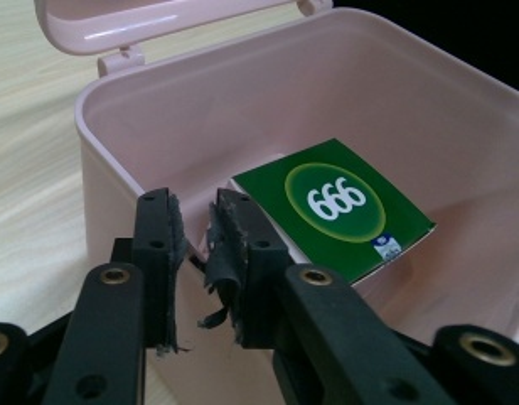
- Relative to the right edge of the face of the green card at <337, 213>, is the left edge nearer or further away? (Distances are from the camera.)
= Nearer
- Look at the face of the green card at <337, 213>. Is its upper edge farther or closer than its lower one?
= Farther
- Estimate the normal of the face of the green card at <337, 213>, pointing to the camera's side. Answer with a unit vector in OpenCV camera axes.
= x=0.32, y=-0.61, z=-0.72
